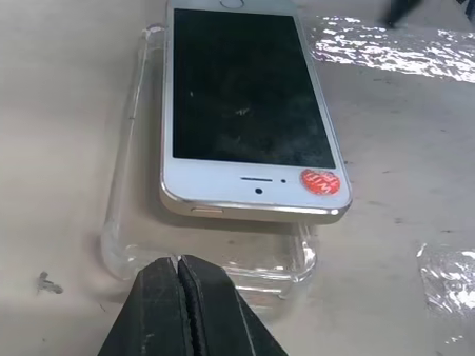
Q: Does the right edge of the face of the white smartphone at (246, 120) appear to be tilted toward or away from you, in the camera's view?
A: away from me
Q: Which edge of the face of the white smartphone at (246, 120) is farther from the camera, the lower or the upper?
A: the upper edge
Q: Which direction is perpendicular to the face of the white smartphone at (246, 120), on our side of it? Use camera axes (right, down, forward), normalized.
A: (0.22, -0.66, -0.71)
